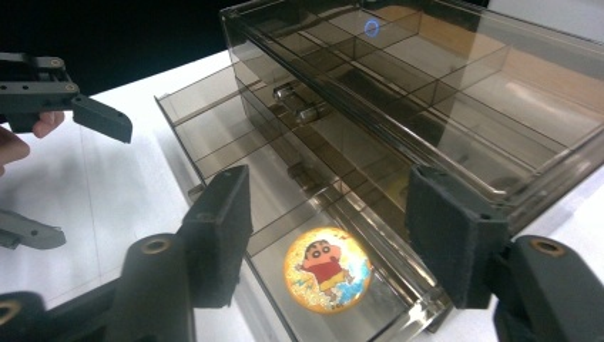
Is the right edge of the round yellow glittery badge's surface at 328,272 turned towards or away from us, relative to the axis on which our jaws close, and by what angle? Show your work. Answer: Normal (right, down, forward): [-0.13, -0.62, -0.77]
Line between the fingertips: [1.00, 0.01, 0.01]
Result: 8° towards
